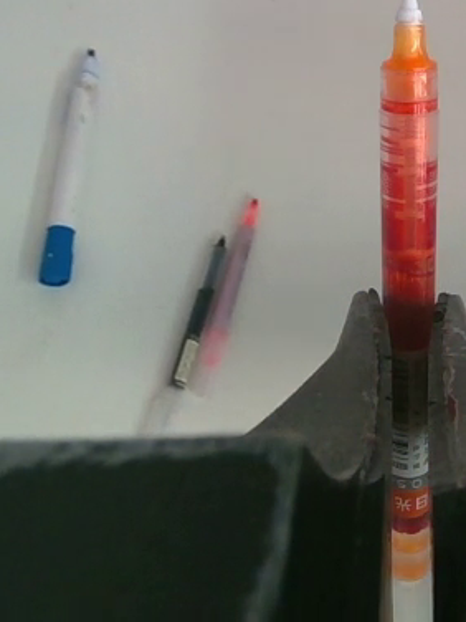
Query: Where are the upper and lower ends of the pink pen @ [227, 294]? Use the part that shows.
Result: [254, 198] and [199, 393]
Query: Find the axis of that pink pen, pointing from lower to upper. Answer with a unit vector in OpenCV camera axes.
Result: [0.23, -0.90, 0.37]
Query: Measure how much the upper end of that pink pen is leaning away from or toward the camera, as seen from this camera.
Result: 24 deg away.
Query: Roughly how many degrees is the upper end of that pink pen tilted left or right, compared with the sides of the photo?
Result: 16 deg right.
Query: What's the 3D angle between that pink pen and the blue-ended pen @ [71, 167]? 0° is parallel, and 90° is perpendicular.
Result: 12 deg.
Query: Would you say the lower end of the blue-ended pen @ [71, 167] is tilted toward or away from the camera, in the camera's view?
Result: Toward.
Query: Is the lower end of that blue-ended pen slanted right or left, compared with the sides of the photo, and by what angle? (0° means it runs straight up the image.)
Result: 10 deg left.
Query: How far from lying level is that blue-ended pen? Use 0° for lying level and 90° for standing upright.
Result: 1 deg.
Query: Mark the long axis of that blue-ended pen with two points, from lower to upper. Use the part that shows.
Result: [50, 285] and [92, 48]
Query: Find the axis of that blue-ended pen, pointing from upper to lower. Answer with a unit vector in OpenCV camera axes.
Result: [-0.03, 0.93, -0.37]
